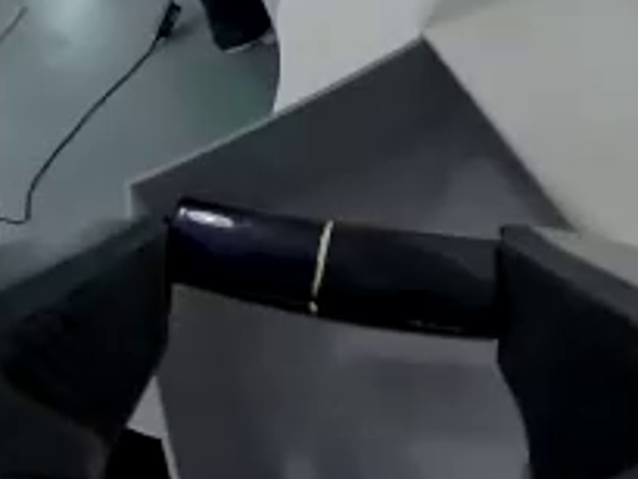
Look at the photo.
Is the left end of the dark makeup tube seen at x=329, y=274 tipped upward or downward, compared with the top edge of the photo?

up

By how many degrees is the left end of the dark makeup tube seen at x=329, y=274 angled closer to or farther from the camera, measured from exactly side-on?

farther by 4 degrees

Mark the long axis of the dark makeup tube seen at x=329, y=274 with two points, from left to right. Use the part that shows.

x=163, y=238 and x=500, y=294

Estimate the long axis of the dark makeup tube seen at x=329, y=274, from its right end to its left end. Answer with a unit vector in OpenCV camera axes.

x=-0.98, y=-0.16, z=0.09

